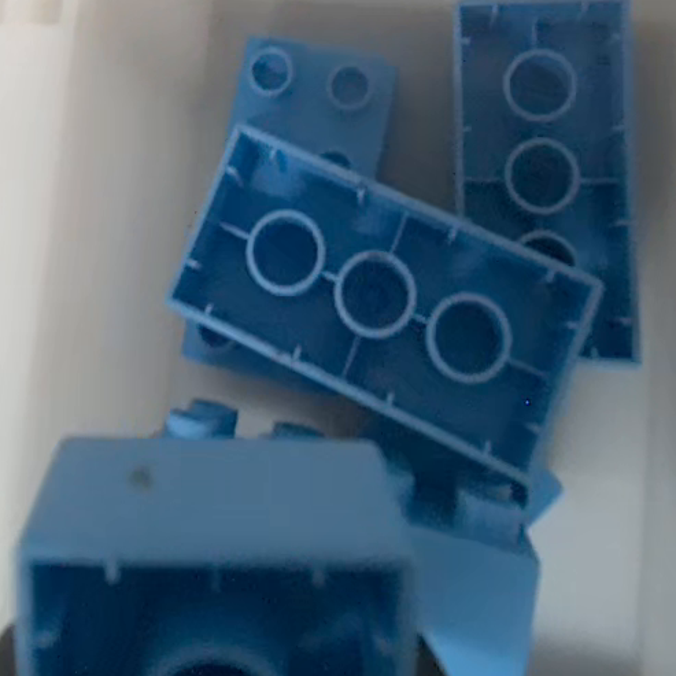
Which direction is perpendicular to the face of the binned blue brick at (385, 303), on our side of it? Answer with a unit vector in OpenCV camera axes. [-0.09, -0.03, -1.00]
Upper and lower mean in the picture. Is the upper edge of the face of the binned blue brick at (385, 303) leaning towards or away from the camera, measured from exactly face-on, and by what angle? 4° away
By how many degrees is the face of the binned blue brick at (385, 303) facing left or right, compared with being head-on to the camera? 2° left
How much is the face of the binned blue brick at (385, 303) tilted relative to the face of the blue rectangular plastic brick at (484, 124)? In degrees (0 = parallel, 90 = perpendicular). 12°
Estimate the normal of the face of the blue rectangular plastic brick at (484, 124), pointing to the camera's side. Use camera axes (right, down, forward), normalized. [-0.21, 0.14, -0.97]
